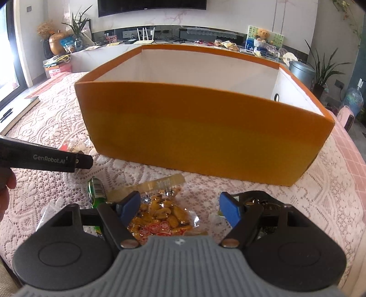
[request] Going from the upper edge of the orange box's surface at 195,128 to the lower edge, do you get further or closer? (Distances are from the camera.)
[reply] further
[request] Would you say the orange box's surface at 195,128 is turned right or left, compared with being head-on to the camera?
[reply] left
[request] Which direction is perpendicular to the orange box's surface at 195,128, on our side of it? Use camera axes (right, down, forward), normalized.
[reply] x=-0.18, y=0.68, z=-0.71
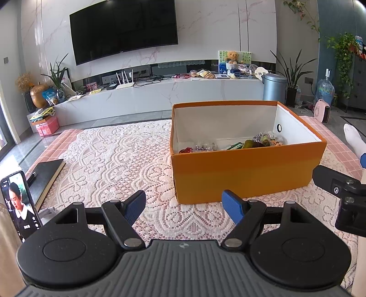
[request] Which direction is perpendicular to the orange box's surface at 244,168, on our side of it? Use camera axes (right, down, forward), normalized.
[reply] x=0.03, y=0.57, z=-0.82
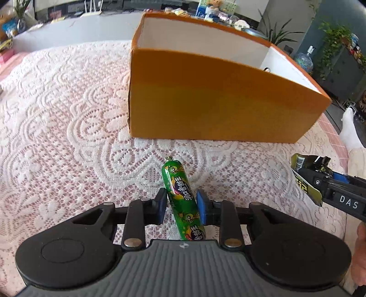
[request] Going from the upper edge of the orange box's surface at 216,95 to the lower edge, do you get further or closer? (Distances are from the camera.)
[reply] further
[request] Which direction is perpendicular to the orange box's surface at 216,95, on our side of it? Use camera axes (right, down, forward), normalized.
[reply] x=0.14, y=0.82, z=-0.56
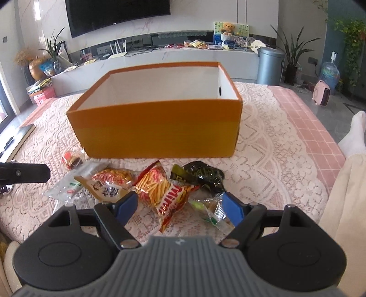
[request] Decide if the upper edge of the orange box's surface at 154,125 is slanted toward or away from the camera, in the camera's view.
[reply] toward the camera
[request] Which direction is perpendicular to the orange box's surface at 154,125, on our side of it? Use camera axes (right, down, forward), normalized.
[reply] x=-0.03, y=0.70, z=-0.72
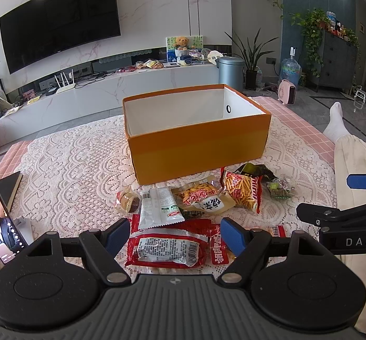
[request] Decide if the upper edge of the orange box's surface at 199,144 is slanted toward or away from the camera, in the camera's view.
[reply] toward the camera
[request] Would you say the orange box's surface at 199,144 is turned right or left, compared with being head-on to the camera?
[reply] right
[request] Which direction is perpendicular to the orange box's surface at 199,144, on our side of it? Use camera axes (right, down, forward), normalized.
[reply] x=0.30, y=0.63, z=-0.72
